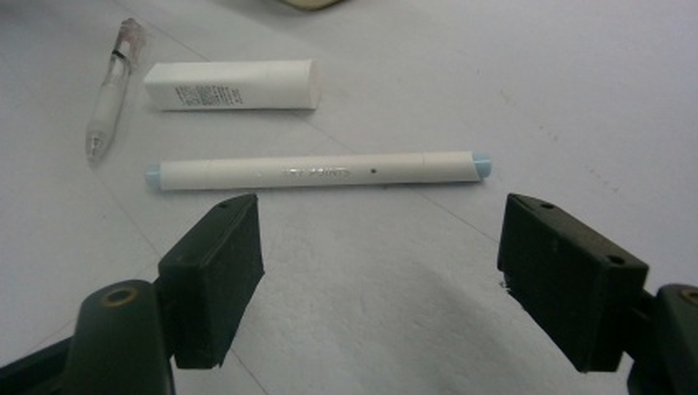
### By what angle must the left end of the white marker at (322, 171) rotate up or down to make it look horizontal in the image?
turn it 2 deg up

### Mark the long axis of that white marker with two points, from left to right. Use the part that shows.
(145, 177) and (489, 166)

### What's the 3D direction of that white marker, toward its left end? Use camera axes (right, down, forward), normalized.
(-1.00, 0.03, 0.02)

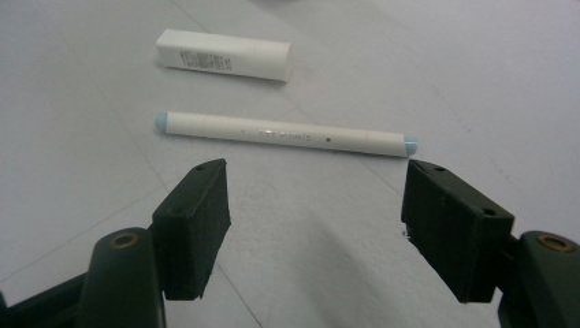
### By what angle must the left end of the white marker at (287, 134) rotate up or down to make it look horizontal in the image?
turn it 5 deg down

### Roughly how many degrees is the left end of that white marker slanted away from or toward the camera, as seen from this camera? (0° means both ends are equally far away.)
3 deg away from the camera

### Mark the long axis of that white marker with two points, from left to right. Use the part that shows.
(155, 121) and (416, 146)

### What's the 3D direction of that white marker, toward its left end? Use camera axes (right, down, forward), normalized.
(-0.99, -0.10, 0.03)

